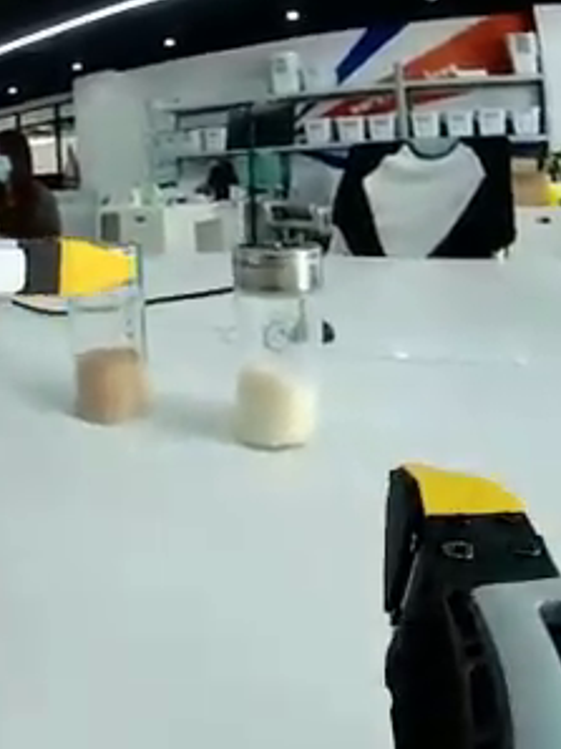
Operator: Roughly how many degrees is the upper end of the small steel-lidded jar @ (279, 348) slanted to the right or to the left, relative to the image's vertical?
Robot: 4° right
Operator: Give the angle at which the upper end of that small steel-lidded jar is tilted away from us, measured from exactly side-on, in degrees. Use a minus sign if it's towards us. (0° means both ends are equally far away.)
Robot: -19
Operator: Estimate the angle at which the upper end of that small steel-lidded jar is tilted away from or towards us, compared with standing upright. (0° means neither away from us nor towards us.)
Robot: 1° towards
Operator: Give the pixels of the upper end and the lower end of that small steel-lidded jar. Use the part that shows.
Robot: (284, 247) and (269, 448)
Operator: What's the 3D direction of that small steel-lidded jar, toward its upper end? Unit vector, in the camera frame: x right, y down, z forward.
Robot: x=0.06, y=-0.93, z=-0.36
